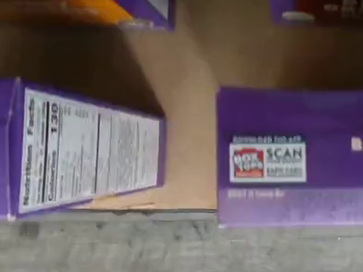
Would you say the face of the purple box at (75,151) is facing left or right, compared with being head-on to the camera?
Right
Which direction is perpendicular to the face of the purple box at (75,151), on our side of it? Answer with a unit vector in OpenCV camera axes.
(0.98, 0.03, -0.21)
